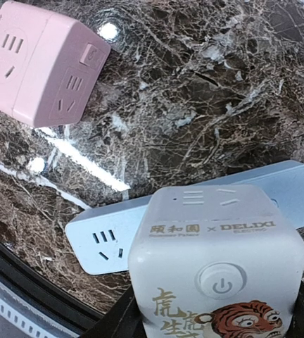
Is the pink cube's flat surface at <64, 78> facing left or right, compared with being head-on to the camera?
Right.
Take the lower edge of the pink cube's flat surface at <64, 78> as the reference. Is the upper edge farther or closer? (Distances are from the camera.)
Closer.
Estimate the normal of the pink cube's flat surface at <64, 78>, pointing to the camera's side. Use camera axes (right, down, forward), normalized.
[0.90, 0.42, -0.06]
